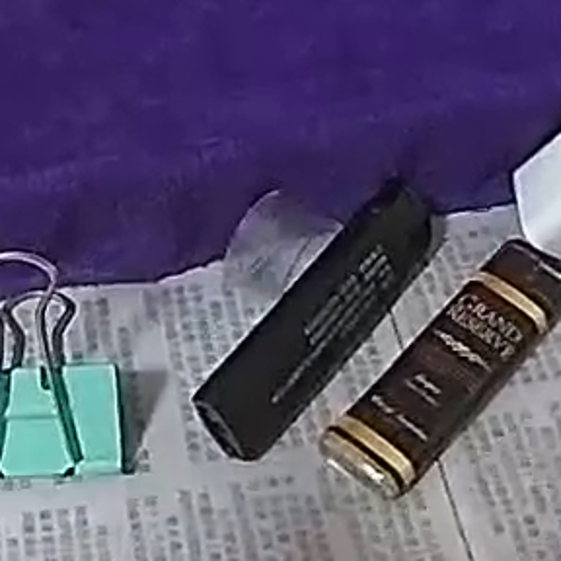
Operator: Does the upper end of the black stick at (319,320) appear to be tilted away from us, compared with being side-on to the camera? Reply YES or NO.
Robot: YES
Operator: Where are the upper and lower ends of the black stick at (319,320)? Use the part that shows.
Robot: (423,198) and (211,440)
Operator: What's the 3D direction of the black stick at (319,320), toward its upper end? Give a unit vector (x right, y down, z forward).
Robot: x=0.61, y=-0.66, z=0.44
